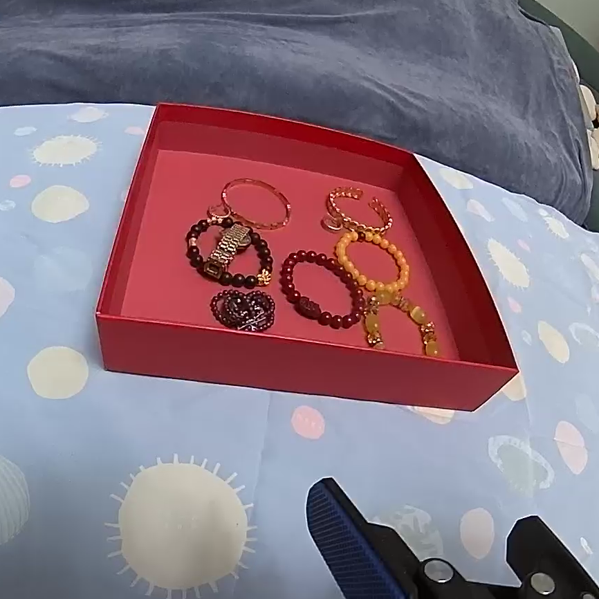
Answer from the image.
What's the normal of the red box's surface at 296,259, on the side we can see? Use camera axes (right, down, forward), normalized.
[0.29, -0.65, -0.71]

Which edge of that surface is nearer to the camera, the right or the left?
the left edge

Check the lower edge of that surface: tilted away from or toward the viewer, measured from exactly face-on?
toward the viewer

